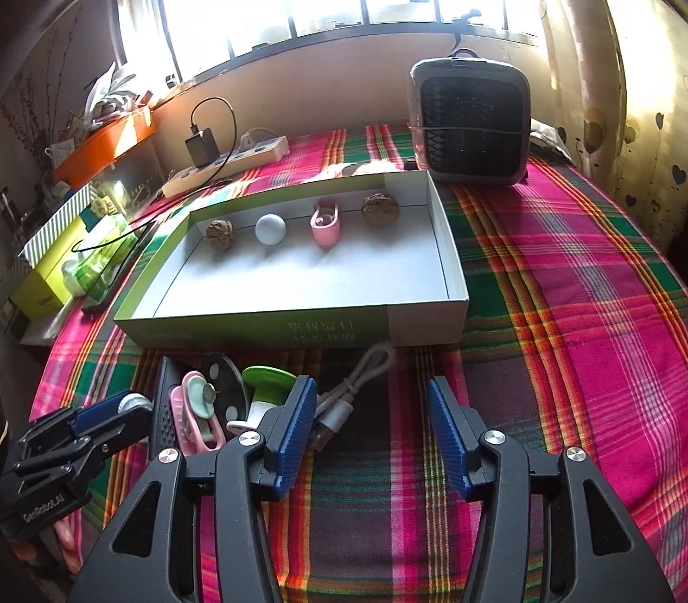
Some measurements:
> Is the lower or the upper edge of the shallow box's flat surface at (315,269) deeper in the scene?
The upper edge.
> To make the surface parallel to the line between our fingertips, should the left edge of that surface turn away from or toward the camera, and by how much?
Turn it 8 degrees toward the camera.
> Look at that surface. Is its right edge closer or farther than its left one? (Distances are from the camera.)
Closer.
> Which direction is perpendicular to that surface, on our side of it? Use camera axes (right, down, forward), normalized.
x=-0.20, y=-0.64, z=-0.75
